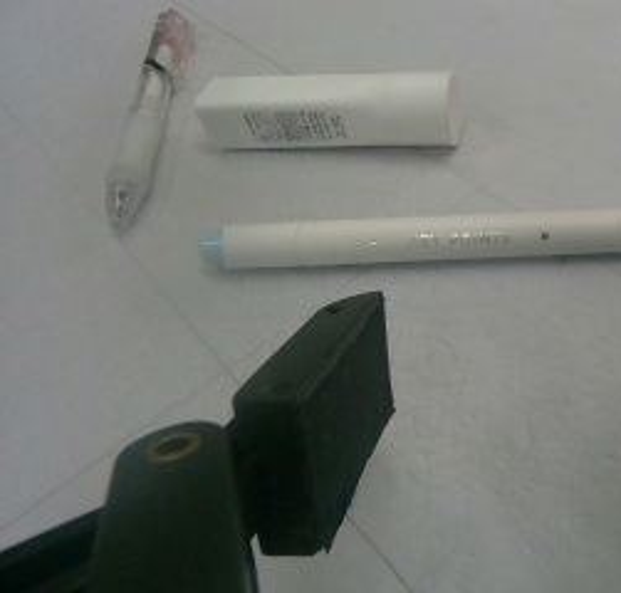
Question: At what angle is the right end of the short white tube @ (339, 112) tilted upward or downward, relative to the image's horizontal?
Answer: 3° upward

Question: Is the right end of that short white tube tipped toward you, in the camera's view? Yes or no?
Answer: yes

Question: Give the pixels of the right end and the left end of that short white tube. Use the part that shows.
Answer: (463, 106) and (198, 119)

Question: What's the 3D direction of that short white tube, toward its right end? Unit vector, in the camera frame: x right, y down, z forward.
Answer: [0.89, -0.01, -0.46]

